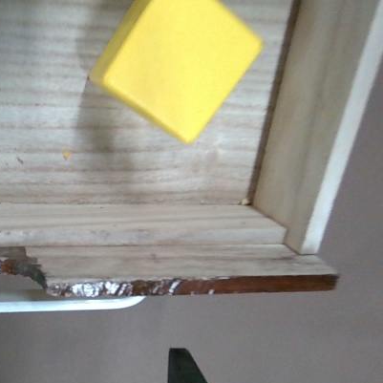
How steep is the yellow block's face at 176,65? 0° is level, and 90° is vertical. 3°
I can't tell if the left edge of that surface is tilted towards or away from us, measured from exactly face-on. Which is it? towards
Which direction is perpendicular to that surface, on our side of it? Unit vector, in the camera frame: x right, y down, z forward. x=0.42, y=0.24, z=-0.88
